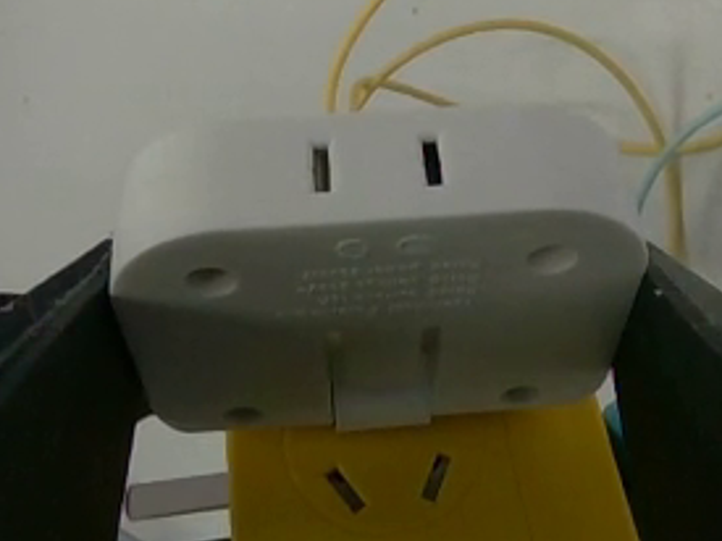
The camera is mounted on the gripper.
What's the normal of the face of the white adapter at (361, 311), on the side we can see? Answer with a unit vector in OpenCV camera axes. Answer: (0.06, 0.82, -0.57)
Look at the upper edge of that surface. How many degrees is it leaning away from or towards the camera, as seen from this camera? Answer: Towards the camera by 57 degrees.
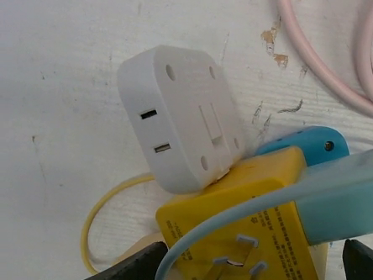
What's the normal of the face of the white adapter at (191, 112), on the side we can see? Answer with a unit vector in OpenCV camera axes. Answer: (0.84, -0.30, -0.46)
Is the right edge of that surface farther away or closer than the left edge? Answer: Farther away.
